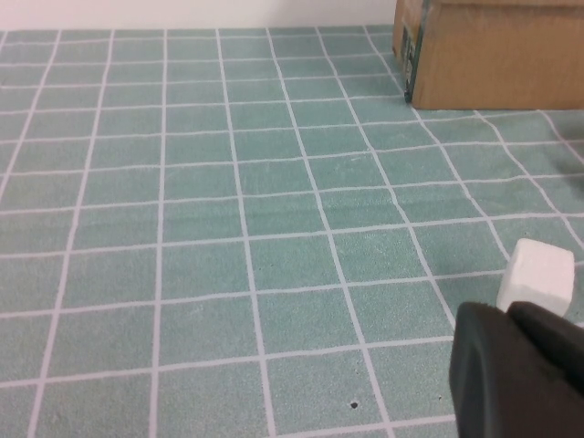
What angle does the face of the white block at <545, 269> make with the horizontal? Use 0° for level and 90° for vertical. 4 deg.
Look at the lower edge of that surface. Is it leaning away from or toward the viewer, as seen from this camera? Toward the viewer.
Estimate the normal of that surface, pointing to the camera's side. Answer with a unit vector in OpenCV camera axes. (-0.03, -0.74, -0.67)
